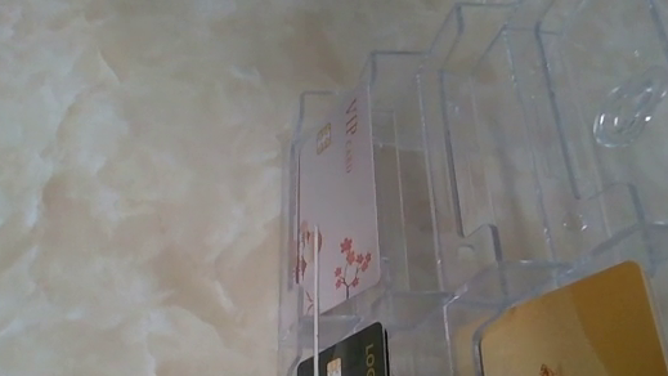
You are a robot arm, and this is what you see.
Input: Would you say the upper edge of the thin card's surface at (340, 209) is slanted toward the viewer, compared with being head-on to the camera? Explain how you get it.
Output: Normal (right, down, forward): (-0.80, -0.33, -0.50)
Result: No
